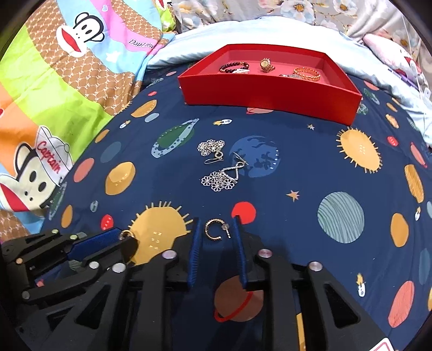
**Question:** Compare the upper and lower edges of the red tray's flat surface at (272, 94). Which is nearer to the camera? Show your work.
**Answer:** Normal (right, down, forward): x=-0.33, y=0.81, z=-0.48
Result: upper

